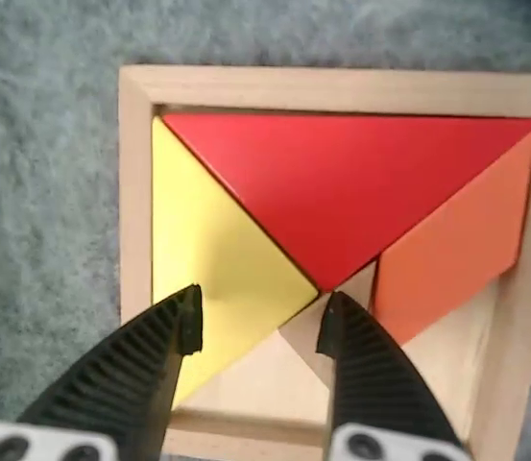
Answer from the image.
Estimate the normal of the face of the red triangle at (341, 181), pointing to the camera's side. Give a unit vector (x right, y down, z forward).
x=-0.06, y=0.23, z=-0.97

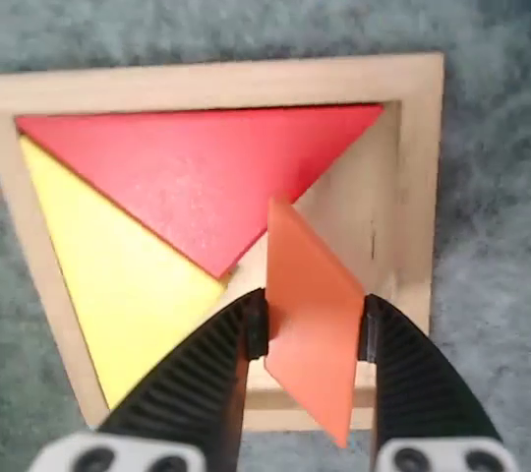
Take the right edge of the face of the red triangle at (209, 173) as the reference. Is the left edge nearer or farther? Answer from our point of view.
farther

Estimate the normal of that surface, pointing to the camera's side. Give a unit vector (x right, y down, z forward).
x=-0.17, y=0.39, z=-0.91

